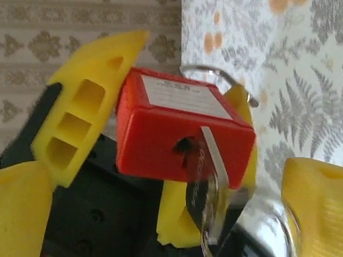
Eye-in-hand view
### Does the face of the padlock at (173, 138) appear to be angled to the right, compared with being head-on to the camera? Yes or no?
Yes

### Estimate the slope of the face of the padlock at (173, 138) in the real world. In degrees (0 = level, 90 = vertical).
80°

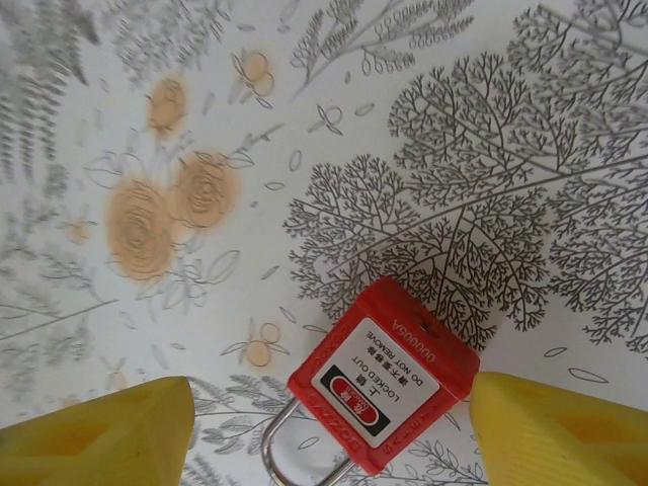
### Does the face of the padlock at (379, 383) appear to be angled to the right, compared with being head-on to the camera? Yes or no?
No

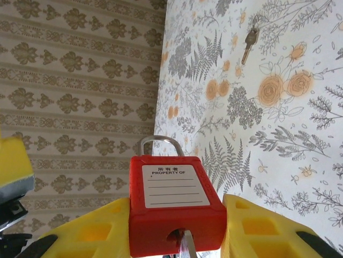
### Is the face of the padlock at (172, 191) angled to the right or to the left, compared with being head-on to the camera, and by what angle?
Right by 6°

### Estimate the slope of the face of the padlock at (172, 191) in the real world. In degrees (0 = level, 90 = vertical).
81°

